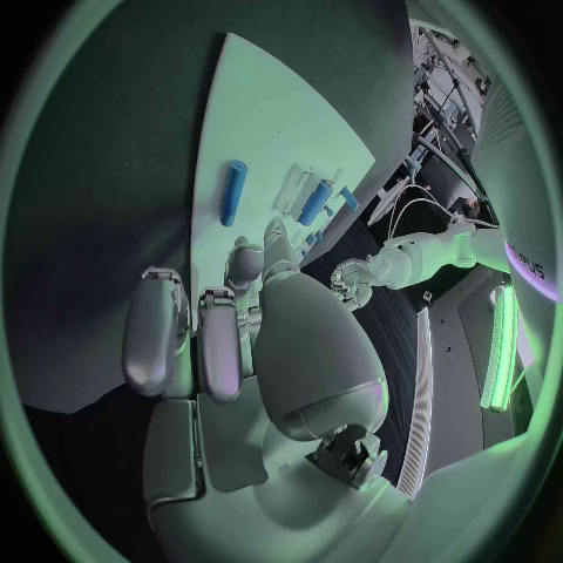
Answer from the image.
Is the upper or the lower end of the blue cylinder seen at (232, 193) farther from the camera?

lower

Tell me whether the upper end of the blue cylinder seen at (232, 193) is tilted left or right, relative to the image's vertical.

right

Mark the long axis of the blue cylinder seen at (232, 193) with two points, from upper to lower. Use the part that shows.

(241, 161) and (225, 226)

